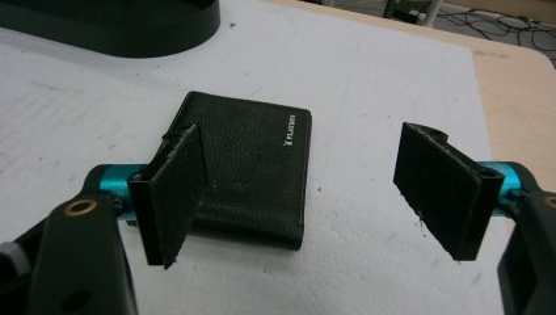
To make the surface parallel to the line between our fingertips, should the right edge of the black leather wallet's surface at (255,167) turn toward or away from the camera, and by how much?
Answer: turn it toward the camera by 3 degrees
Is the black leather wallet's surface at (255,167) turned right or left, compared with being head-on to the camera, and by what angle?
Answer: right by 1 degree
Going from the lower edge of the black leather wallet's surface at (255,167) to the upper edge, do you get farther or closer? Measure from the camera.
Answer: farther
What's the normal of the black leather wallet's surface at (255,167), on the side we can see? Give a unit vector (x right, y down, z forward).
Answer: (0.07, -0.64, -0.76)
